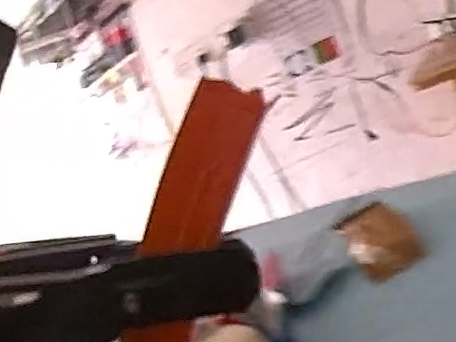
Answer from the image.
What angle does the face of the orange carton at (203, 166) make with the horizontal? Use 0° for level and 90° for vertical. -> 78 deg
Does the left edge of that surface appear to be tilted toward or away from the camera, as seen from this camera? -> Away from the camera
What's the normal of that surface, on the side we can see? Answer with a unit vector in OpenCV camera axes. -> x=-0.13, y=-0.01, z=-0.99
